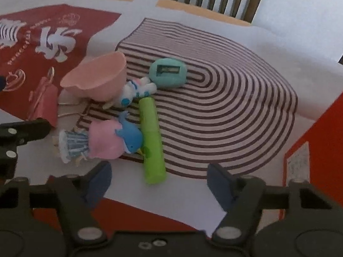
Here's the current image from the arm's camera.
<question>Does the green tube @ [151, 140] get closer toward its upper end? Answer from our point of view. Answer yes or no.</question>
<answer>no</answer>
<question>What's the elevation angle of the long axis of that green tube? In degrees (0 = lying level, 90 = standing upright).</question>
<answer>3°</answer>
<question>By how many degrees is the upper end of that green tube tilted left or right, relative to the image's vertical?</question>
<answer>7° left</answer>
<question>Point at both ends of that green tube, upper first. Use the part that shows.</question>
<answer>[146, 97] and [157, 183]</answer>
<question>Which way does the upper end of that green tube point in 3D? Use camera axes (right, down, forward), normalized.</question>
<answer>x=-0.16, y=-0.83, z=0.54</answer>
